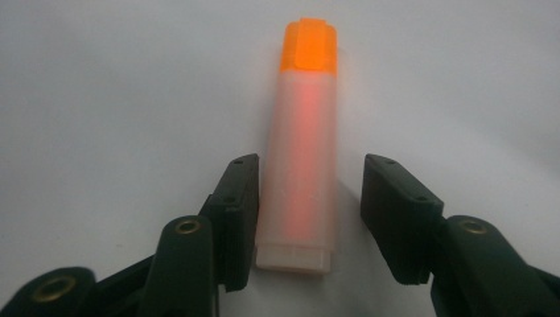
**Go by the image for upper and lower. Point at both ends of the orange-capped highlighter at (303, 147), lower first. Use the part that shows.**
(291, 271) and (314, 19)

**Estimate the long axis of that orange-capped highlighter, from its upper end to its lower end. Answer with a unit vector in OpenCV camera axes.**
(-0.12, 0.88, -0.46)

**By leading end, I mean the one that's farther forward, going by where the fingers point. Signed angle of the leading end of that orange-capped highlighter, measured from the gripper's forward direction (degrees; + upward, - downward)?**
44

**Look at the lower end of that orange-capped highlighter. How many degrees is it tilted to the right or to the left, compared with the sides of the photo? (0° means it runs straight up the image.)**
5° left

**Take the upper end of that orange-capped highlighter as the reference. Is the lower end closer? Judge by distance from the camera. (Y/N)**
Y

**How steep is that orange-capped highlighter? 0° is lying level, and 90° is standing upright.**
2°

